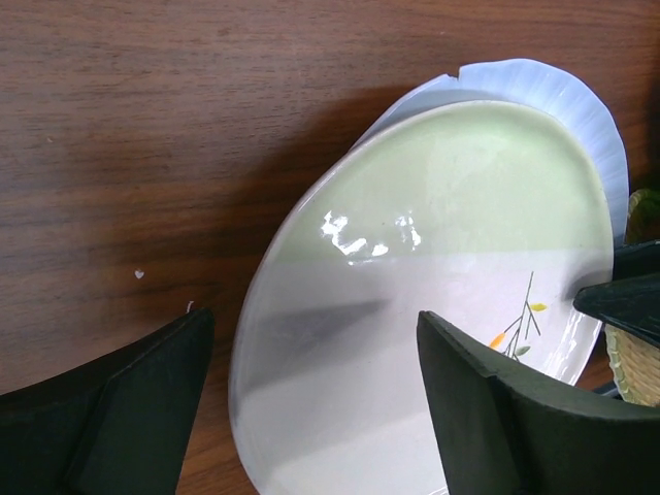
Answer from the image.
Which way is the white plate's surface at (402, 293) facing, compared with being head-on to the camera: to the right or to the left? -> to the right
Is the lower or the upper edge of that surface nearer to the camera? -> the upper edge
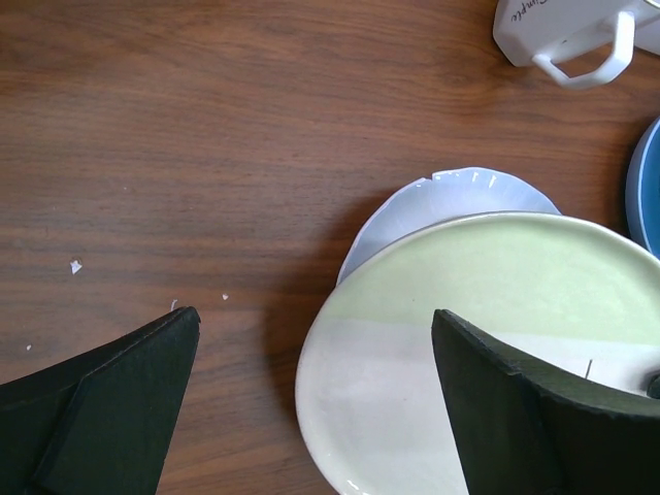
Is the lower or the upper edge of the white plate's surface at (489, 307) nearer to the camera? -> the upper edge
